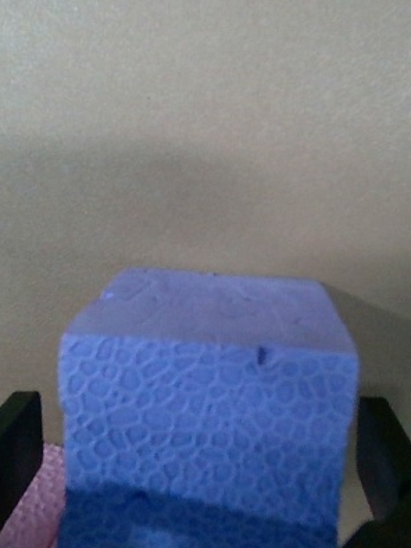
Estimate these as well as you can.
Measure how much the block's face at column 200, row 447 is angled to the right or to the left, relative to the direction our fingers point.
2 degrees left.
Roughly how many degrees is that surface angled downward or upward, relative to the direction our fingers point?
2 degrees down.
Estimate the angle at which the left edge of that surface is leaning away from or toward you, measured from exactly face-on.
7 degrees away.
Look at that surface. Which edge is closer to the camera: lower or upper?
Upper.
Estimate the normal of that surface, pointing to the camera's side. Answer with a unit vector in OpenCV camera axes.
x=-0.10, y=0.22, z=-0.97
